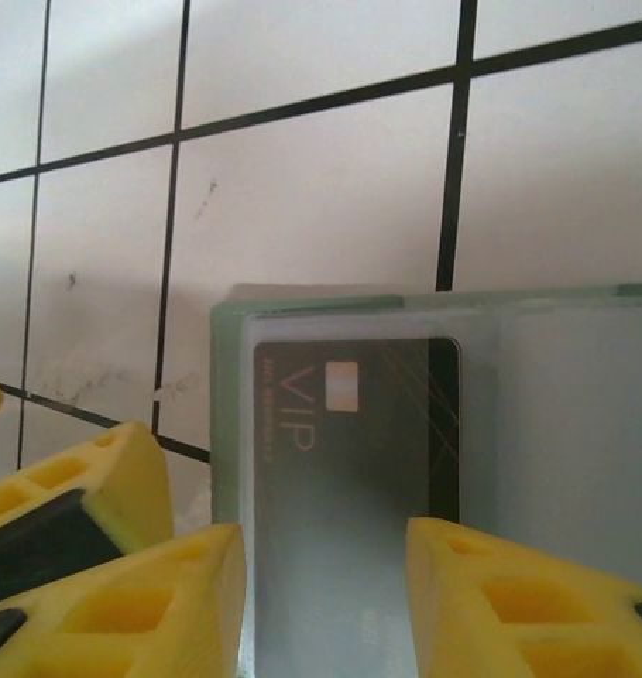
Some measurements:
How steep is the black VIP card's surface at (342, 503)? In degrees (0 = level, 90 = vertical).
1°.
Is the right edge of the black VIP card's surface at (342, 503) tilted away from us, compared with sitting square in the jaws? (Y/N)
N
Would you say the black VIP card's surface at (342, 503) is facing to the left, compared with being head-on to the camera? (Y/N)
Y
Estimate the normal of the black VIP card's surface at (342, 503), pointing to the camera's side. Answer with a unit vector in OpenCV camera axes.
(-0.63, -0.03, -0.78)
